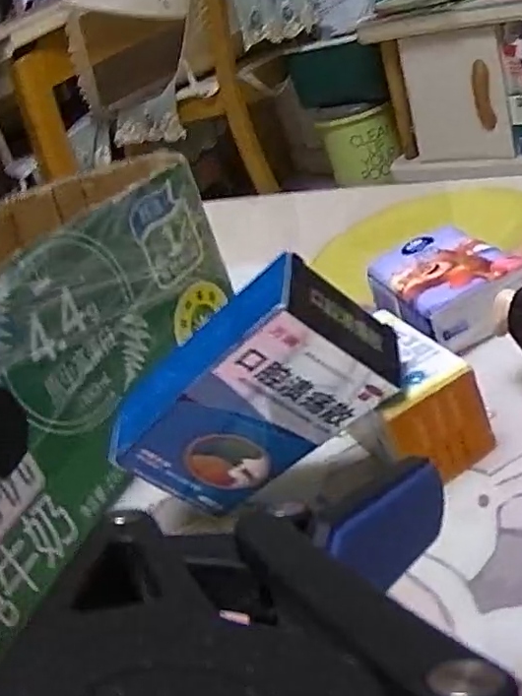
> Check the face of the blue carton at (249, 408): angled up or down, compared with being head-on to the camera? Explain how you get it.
Normal (right, down, forward): x=-0.08, y=0.70, z=-0.70
Result: Down.
